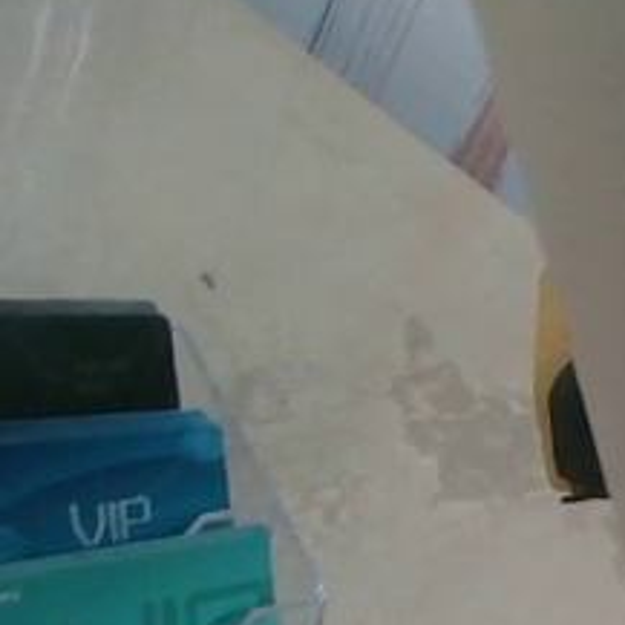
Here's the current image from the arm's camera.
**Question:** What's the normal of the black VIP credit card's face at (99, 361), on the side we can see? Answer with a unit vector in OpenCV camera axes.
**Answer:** (0.53, -0.14, -0.84)

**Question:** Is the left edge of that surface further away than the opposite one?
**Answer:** no

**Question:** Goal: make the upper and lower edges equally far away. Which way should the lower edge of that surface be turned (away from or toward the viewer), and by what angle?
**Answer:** turn it 7 degrees away from the viewer

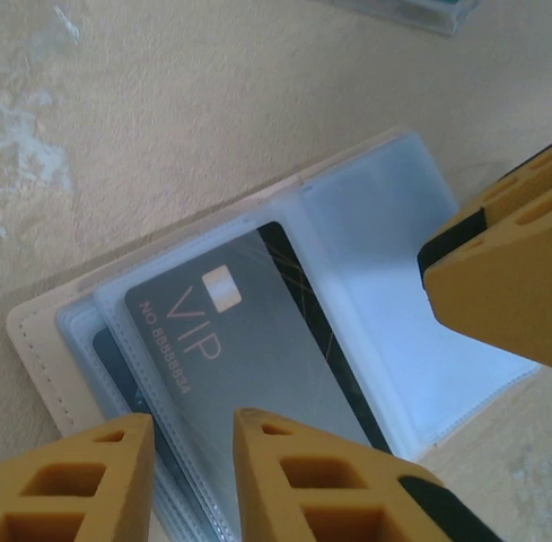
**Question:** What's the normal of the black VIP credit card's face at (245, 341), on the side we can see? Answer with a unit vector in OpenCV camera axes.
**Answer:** (0.55, -0.17, -0.82)

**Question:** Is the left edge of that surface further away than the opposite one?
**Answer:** no

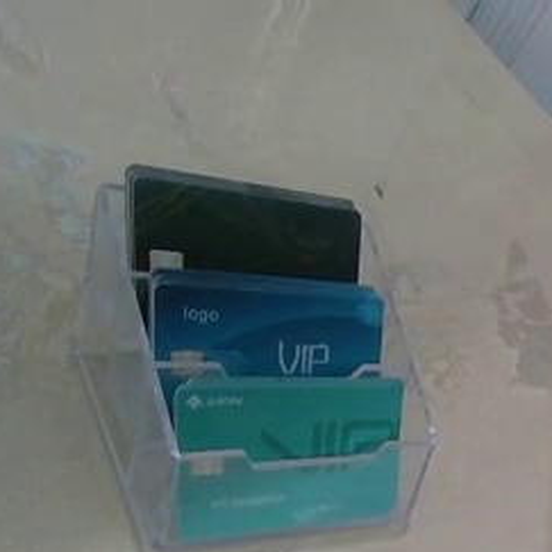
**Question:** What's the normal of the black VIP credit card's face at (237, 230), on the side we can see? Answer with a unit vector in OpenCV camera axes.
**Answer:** (0.42, 0.02, -0.91)

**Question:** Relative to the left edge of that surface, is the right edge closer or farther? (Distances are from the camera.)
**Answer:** farther

